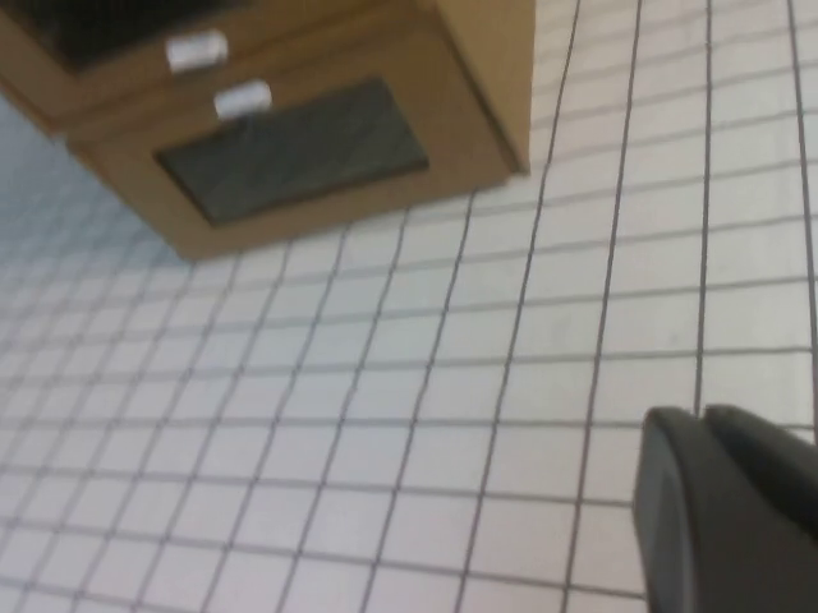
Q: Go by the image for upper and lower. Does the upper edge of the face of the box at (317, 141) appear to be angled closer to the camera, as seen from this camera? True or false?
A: true
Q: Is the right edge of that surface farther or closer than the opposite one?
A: closer
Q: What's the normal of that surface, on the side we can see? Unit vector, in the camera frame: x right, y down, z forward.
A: x=-0.14, y=0.81, z=-0.57
